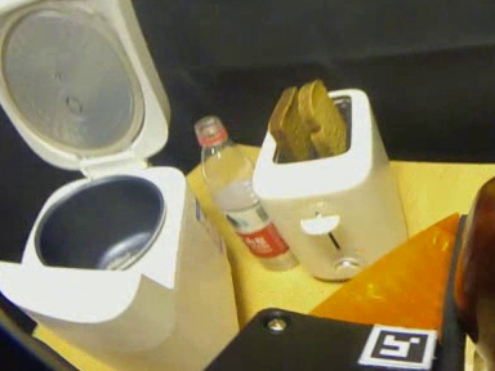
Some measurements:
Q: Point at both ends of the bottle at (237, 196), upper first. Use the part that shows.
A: (201, 118) and (282, 271)
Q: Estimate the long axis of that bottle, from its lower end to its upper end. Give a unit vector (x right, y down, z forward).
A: (-0.34, -0.82, -0.46)
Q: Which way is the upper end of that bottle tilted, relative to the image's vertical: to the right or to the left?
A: to the left
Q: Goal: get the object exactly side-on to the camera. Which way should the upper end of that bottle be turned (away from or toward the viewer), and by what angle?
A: turn it 30 deg away from the viewer
